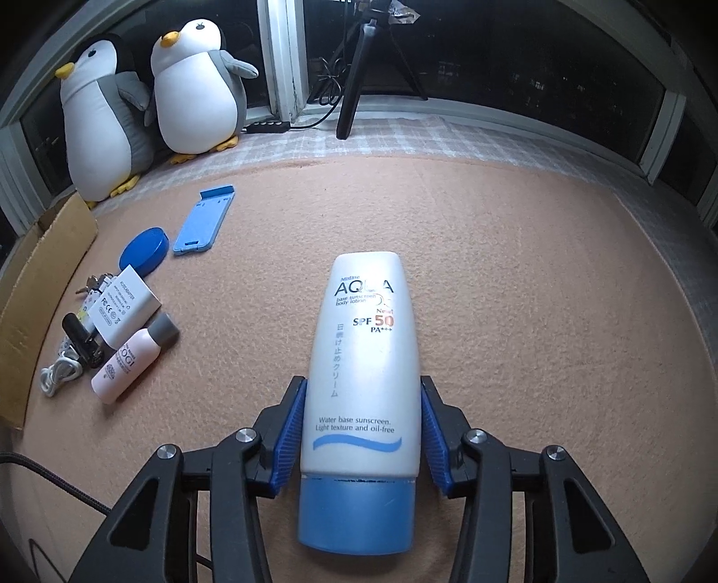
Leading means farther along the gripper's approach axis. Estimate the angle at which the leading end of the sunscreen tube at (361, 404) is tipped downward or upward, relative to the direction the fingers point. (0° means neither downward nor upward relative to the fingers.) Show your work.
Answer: Ends: upper (366, 250); lower (356, 555)
Axis, lower to upper (right, down, forward): x=0.03, y=-0.81, z=0.59
Fingers: x=0.00, y=-0.19, z=0.98
Result: Up by 43 deg
